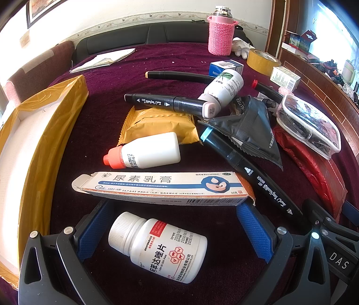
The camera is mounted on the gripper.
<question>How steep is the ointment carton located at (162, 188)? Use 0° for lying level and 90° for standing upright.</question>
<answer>4 deg</answer>
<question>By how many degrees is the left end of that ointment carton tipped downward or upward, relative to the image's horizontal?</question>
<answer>Upward by 2 deg</answer>
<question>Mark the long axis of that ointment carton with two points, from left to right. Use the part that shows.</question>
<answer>(71, 181) and (254, 187)</answer>
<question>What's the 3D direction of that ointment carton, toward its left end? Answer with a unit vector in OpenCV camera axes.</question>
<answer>[-1.00, 0.00, 0.05]</answer>
